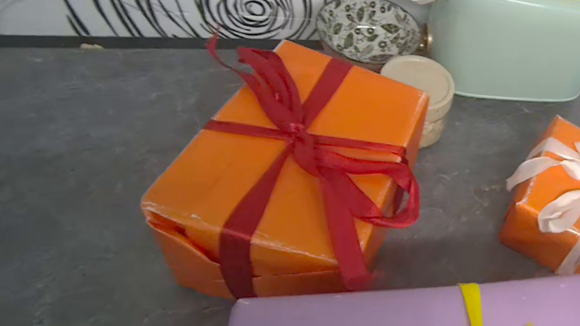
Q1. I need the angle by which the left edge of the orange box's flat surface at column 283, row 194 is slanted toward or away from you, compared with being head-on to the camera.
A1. Away by 5°

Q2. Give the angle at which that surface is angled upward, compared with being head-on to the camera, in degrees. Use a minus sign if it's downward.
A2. 32

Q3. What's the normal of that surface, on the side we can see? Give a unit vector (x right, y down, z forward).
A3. x=-0.05, y=-0.58, z=-0.82

